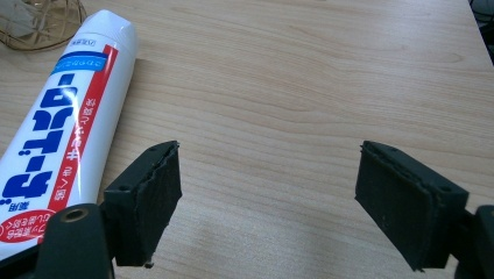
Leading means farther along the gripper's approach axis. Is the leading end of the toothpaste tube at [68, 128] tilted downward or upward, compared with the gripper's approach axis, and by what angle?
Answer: Up by 47°
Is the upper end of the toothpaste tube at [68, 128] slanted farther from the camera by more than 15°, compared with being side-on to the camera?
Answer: Yep
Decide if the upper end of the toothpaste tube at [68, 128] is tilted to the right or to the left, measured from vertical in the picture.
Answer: Right
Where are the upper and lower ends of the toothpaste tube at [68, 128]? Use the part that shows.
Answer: [117, 15] and [8, 262]
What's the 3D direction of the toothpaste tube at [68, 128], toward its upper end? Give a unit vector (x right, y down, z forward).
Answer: (0.08, -0.90, 0.43)
